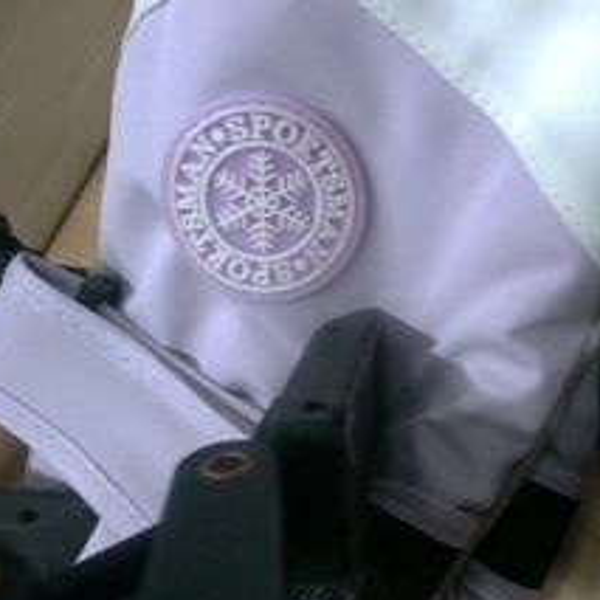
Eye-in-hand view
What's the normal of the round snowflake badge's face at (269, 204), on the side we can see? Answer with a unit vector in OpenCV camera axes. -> [-0.37, 0.19, -0.91]
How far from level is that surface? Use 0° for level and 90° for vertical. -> 40°
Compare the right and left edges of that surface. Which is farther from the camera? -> left
